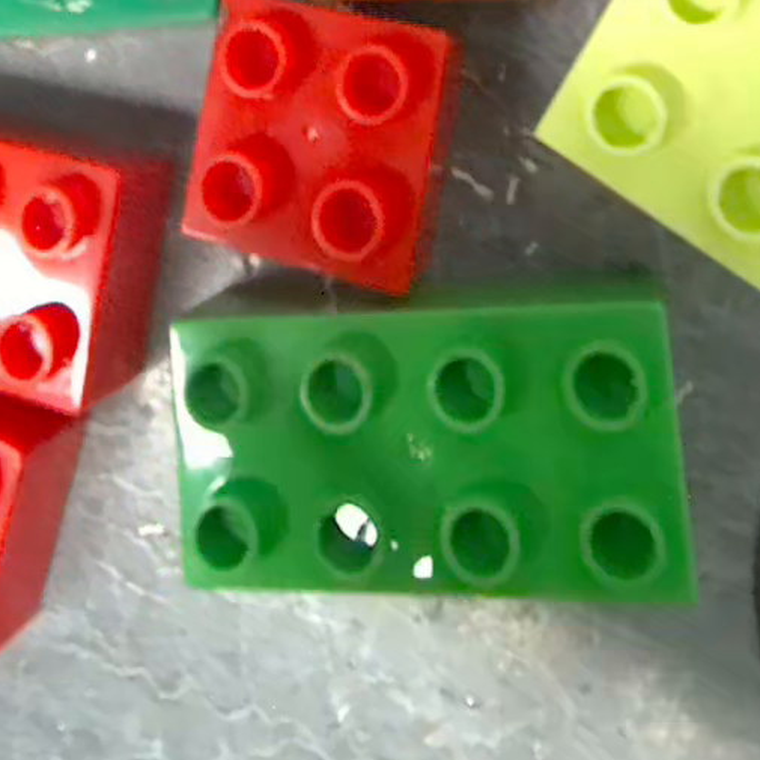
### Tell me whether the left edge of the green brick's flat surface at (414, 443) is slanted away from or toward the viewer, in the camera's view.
Away

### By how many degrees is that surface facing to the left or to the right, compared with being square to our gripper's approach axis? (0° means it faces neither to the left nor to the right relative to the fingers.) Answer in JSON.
{"direction": "left", "degrees": 17}

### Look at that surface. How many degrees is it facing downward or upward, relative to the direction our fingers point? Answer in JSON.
{"direction": "up", "degrees": 32}

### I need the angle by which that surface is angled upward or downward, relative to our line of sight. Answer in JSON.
{"direction": "down", "degrees": 18}

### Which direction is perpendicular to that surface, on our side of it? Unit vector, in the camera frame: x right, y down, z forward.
(-0.22, 0.25, -0.94)

